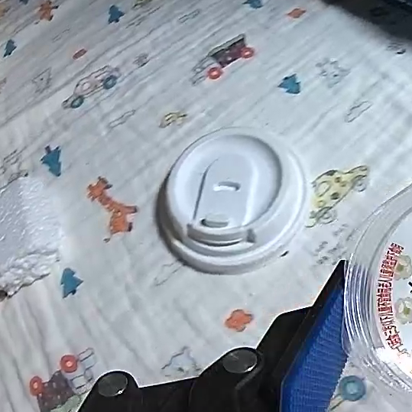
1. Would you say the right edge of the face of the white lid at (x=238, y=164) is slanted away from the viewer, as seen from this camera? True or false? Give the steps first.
Normal (right, down, forward): (-0.28, -0.53, -0.80)
Result: False.
